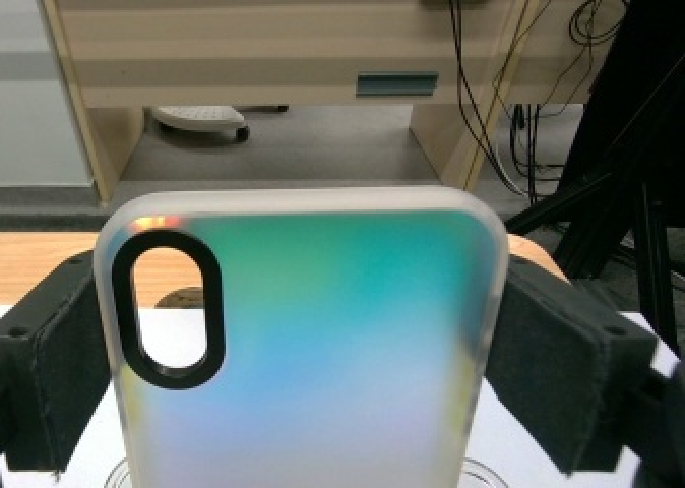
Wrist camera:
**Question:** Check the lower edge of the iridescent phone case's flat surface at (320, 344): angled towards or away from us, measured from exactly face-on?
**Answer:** away

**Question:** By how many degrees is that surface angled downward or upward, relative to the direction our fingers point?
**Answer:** 4° down

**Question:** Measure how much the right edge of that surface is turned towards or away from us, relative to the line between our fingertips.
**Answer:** 0°

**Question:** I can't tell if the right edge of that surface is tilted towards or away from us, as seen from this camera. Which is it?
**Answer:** away

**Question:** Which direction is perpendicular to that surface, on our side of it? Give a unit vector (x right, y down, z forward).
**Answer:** [0.18, 0.38, -0.91]

